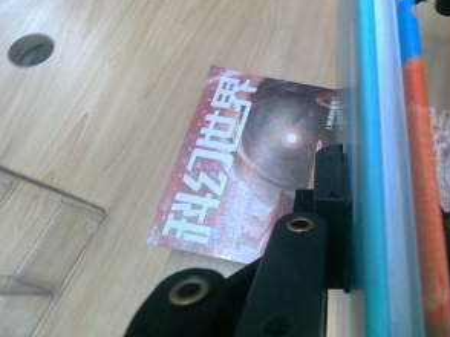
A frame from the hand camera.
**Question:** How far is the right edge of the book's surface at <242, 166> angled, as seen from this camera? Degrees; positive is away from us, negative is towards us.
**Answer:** -10

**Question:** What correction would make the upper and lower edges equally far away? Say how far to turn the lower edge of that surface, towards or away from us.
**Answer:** turn it 21 deg away from us

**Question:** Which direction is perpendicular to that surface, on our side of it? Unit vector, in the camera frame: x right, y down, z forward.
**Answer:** (-0.21, -0.34, -0.92)

